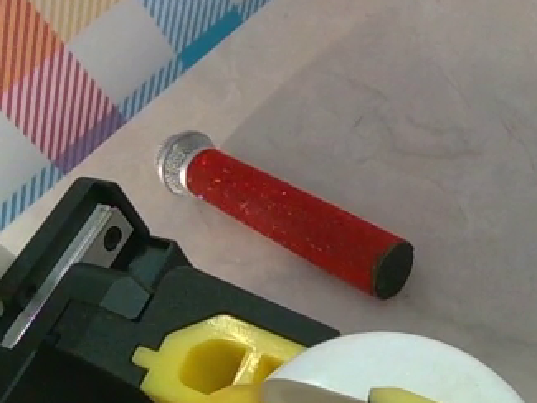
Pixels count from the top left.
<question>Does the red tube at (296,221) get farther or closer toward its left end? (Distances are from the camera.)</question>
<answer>Farther</answer>
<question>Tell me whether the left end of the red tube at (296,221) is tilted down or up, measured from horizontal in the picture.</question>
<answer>Up</answer>
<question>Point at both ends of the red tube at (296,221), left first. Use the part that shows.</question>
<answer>(187,164) and (407,278)</answer>
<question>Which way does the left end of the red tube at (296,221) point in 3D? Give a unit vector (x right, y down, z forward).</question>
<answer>[-0.67, -0.34, 0.66]</answer>
